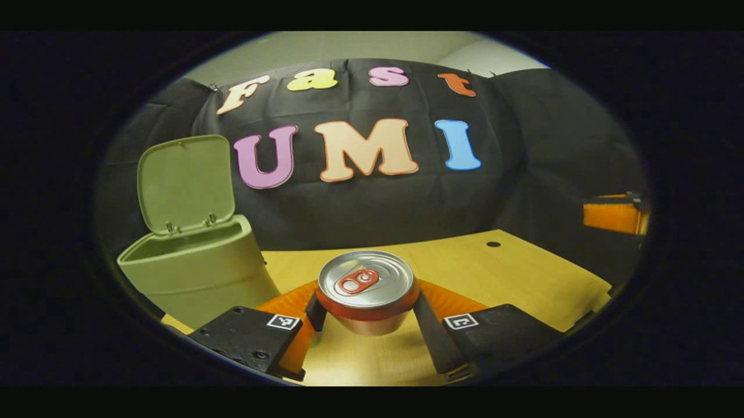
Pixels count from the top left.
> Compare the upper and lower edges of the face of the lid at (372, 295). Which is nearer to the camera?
Lower.
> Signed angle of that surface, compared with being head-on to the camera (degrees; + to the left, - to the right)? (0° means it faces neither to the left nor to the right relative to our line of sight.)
3
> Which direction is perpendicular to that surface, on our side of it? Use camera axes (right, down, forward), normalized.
x=-0.05, y=-0.84, z=-0.54
